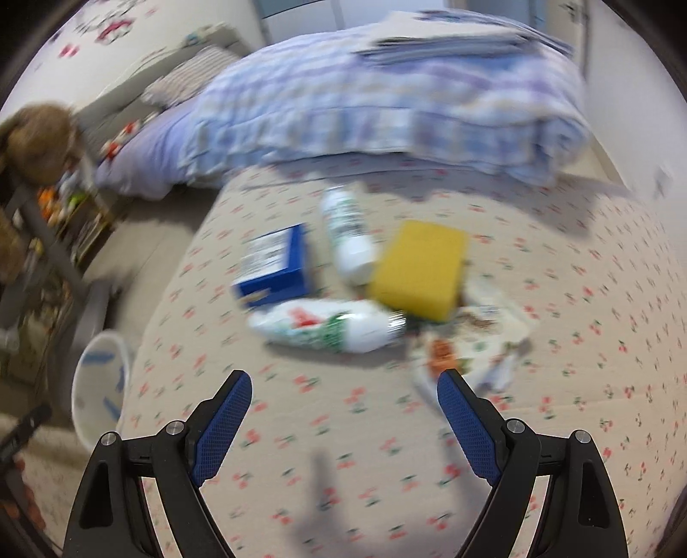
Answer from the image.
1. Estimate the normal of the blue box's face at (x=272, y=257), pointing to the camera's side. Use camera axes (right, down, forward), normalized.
[-0.19, -0.80, -0.57]
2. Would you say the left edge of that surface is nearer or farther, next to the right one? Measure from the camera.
farther
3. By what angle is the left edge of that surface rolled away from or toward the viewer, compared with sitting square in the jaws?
11° away from the viewer
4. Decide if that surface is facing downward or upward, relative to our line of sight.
upward
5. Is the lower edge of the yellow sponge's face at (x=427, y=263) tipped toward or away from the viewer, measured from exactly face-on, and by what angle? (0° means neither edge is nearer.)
46° toward the viewer
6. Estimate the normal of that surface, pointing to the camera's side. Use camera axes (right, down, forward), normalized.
[-0.12, -0.67, -0.73]
